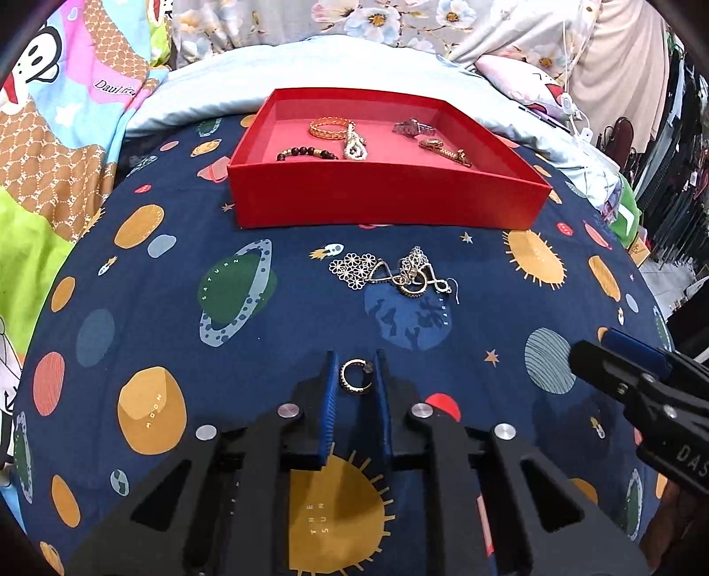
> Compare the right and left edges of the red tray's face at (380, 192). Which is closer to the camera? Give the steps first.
Normal (right, down, forward): [0.13, 0.82, -0.56]
Result: Left.
